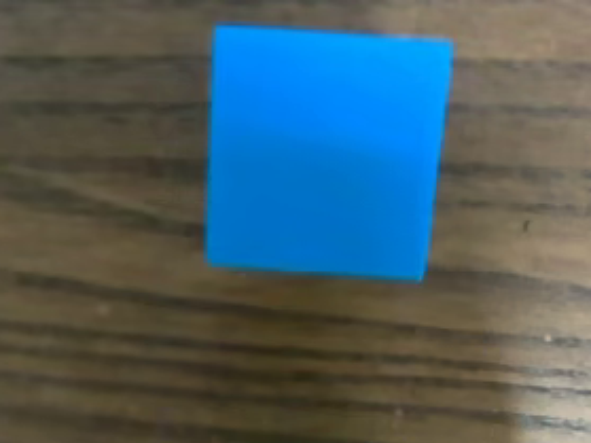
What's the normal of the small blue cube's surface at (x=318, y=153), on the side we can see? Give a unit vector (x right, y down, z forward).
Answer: [-0.06, 0.05, -1.00]
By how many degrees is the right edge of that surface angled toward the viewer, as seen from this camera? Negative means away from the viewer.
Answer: 1
